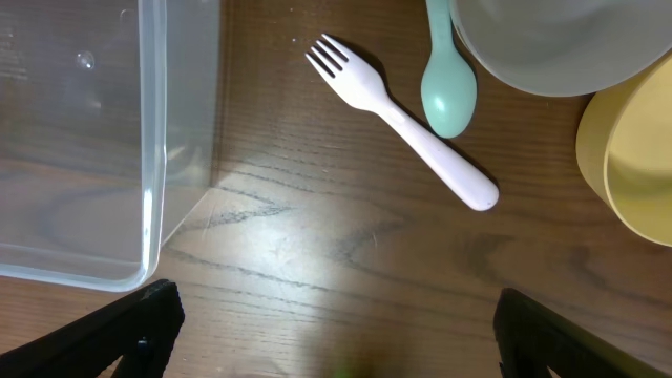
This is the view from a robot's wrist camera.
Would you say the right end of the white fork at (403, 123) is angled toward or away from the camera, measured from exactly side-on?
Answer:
away
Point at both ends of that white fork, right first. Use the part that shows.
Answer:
(493, 206) and (314, 43)
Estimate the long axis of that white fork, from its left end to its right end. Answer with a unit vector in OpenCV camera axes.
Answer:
[0.76, 0.61, 0.22]
